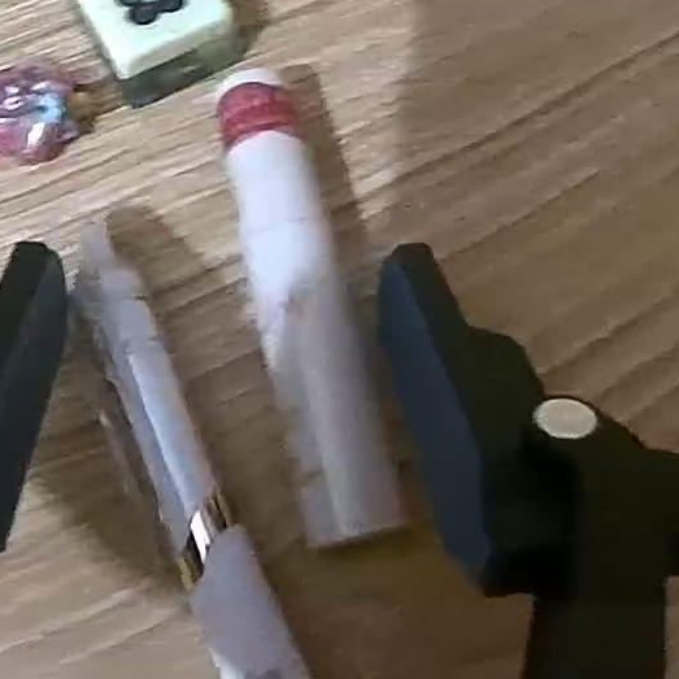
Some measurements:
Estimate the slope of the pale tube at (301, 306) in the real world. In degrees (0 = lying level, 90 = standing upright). 4°
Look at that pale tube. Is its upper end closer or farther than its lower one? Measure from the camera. farther
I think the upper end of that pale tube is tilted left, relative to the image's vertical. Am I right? yes
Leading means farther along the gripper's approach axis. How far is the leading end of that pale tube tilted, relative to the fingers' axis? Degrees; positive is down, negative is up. -39
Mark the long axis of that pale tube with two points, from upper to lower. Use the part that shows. (241, 70) and (360, 539)
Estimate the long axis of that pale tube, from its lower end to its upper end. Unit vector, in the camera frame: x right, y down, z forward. [-0.25, -0.94, 0.24]
